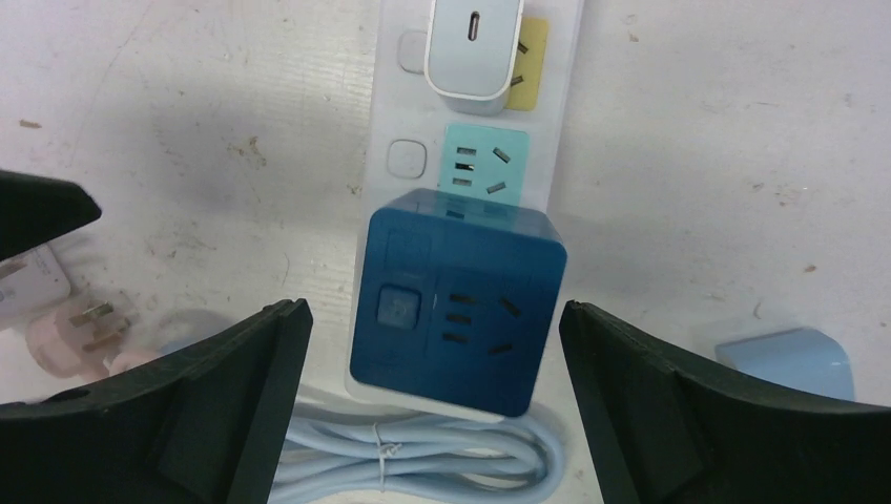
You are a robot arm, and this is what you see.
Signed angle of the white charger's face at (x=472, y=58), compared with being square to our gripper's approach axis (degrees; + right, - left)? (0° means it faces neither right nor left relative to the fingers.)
-8
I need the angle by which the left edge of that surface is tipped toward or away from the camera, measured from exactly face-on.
Away by 3°.
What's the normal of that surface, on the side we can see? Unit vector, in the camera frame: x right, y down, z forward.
[-0.10, 0.24, -0.97]
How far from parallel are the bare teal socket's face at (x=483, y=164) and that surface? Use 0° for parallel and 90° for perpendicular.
4°.
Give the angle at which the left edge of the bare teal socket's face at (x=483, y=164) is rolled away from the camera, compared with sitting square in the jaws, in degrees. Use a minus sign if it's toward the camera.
5
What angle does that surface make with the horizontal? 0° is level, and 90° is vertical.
3°.
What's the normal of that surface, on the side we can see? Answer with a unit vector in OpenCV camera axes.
[-0.08, 0.17, -0.98]
